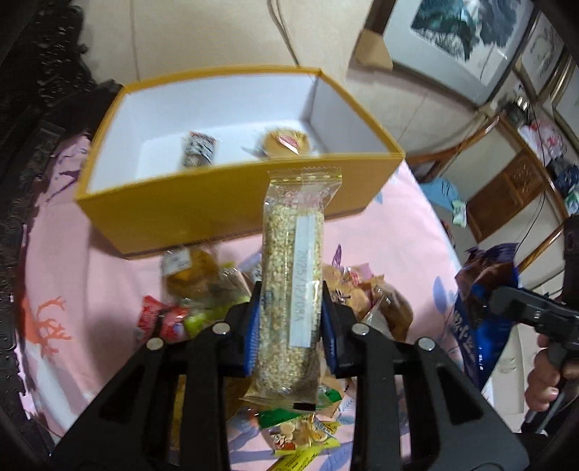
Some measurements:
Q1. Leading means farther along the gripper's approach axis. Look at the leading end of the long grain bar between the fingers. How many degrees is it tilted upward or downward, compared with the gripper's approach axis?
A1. up by 57 degrees

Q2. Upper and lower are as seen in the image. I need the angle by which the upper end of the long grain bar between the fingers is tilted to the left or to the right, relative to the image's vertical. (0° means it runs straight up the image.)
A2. right by 3 degrees

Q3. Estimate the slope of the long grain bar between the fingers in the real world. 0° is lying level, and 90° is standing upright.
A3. 12 degrees

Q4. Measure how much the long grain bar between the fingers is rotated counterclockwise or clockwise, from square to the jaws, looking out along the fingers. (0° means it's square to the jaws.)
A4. CW by 4 degrees

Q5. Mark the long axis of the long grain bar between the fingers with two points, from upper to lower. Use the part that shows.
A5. (297,165) and (283,408)

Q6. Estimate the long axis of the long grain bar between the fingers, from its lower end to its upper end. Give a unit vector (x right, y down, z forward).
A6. x=0.06, y=-0.96, z=0.28

